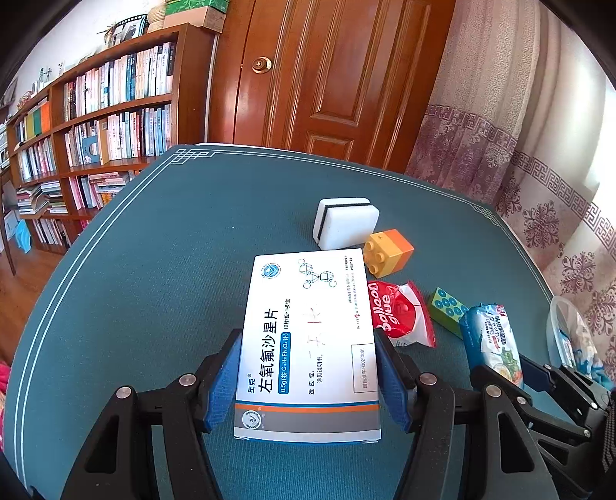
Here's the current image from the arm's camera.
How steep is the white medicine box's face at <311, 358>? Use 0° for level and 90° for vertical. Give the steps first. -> Normal (right, down, forward): (-0.10, -0.64, -0.76)
Up: (0.17, -0.73, -0.67)
Result: 17 degrees
